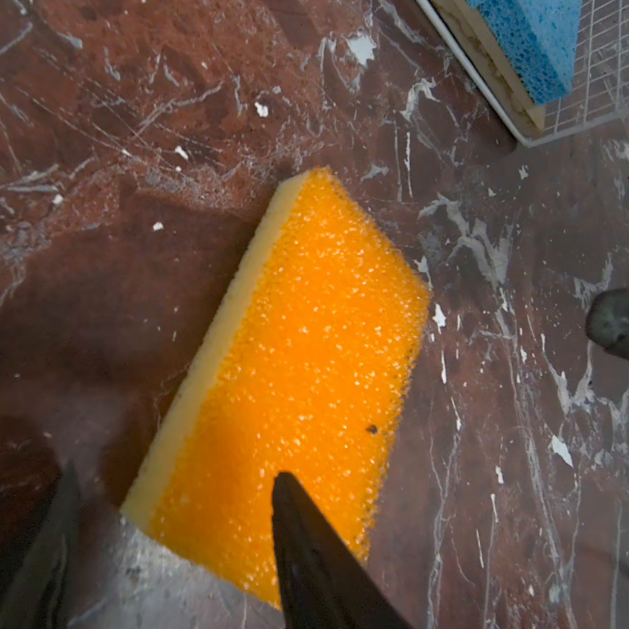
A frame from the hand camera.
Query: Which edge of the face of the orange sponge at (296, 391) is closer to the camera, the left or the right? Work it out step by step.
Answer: Normal (right, down, forward): [0.73, -0.08, -0.68]
Result: the left edge
